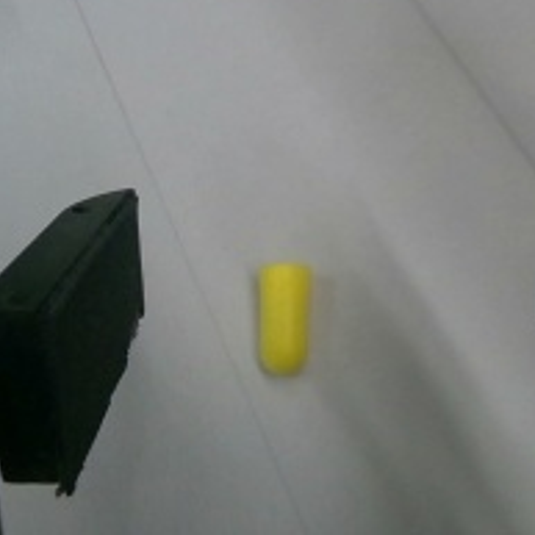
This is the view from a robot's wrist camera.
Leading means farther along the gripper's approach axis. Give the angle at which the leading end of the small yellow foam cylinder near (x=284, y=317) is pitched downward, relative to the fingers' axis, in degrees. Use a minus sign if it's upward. -57
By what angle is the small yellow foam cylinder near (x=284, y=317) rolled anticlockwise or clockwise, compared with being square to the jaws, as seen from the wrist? 2 degrees clockwise.
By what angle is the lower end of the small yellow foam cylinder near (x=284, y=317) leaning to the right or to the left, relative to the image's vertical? 2 degrees left.
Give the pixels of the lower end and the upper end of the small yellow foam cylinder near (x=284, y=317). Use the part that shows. (x=282, y=373) and (x=286, y=264)
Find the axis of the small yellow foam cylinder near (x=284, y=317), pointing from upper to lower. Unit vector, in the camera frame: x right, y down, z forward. [-0.04, 0.99, -0.15]
